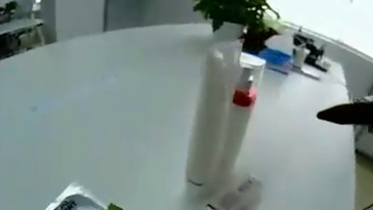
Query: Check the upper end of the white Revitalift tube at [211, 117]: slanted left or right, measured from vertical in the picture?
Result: right
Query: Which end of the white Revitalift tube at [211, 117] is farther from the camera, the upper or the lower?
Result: the lower end
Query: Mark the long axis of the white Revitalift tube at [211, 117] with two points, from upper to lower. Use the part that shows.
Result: [225, 39] and [196, 196]
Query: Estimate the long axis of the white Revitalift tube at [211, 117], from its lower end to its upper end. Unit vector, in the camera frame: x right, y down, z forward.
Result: (0.09, -0.87, -0.49)
